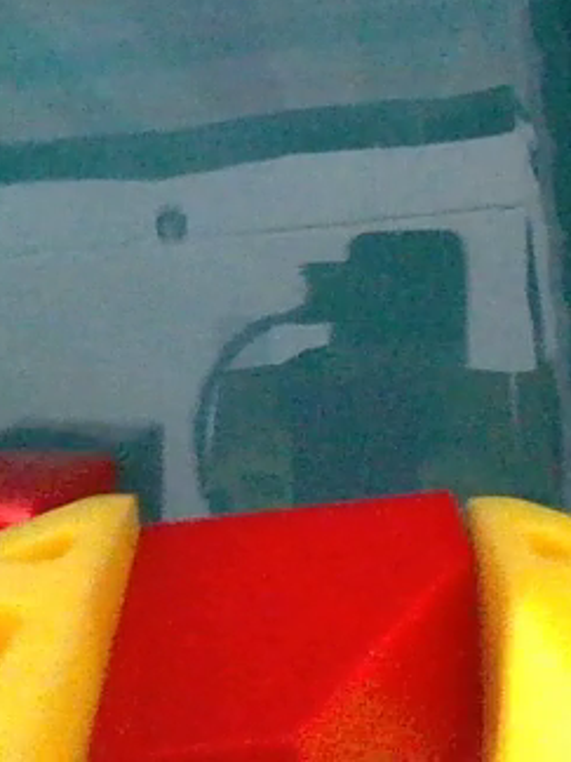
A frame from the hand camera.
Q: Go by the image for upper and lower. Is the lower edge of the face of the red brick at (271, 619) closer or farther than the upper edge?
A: Closer
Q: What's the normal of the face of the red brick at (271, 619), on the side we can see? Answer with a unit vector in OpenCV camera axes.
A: x=-0.12, y=-0.95, z=-0.30
